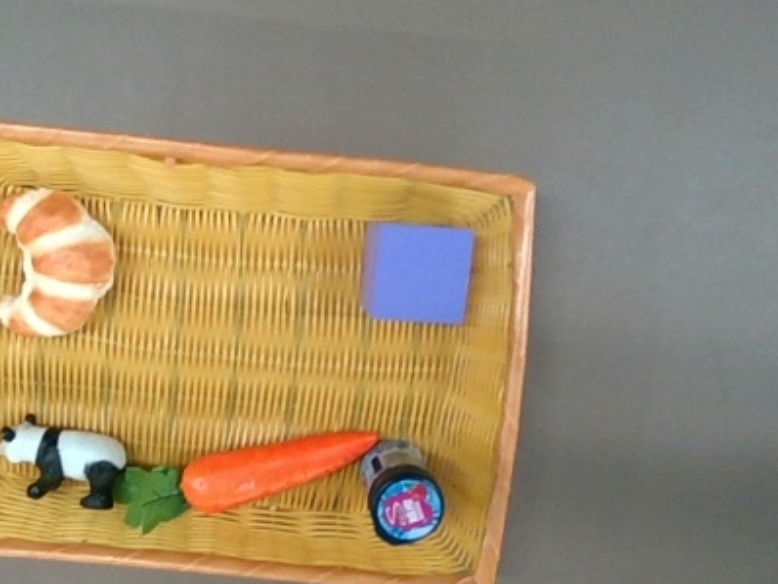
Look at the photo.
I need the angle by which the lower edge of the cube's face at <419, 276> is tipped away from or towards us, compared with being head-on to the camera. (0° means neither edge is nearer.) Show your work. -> Normal (right, down, forward): (0.15, 0.08, -0.99)
Result: 4 deg away from us.
